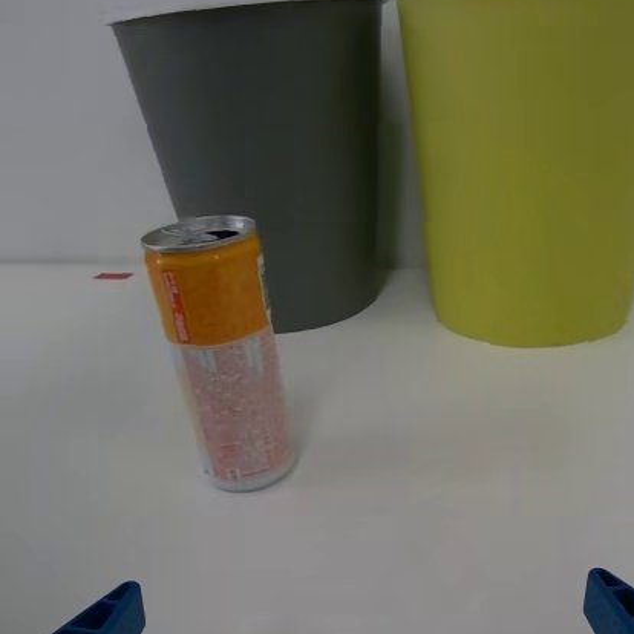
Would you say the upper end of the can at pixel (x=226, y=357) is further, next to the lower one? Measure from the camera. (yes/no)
No.
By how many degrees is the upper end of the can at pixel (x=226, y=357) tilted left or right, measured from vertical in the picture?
13° left.
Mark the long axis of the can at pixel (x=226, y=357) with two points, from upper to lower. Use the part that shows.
(x=193, y=218) and (x=257, y=489)
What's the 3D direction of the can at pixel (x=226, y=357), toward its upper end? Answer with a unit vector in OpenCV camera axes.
x=-0.13, y=-0.92, z=-0.38
